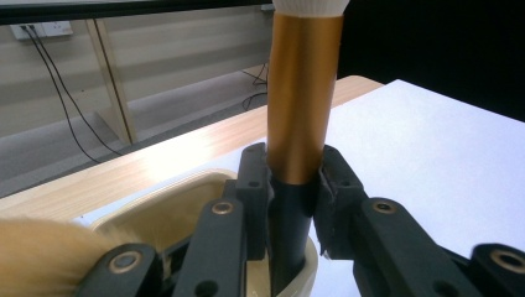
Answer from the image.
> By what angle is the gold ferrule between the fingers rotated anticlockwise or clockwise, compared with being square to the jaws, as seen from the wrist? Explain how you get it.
Ends: lower (290, 183); upper (311, 14)
Axis, upper to lower (right, down, forward): [-0.06, 0.91, 0.40]
Fingers: [0.00, -0.30, 0.95]
Result: clockwise by 4°
